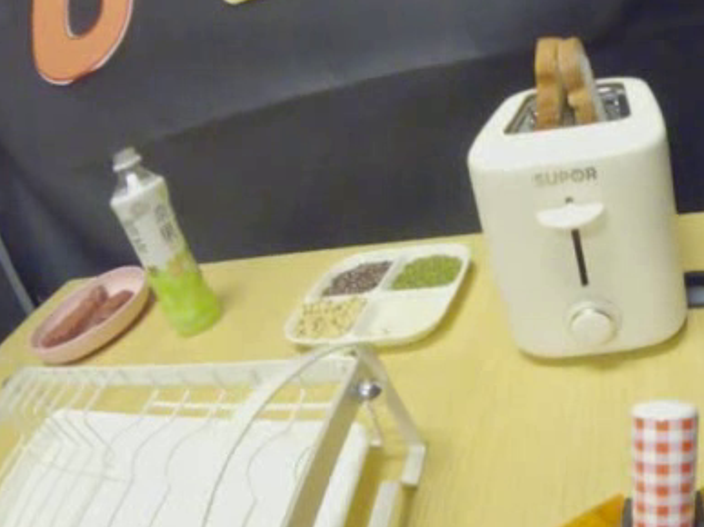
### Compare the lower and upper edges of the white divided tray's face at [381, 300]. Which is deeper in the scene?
Upper

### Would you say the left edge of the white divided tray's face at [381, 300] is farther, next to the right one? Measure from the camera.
Yes

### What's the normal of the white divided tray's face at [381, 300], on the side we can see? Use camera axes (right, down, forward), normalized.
x=-0.31, y=-0.86, z=-0.41

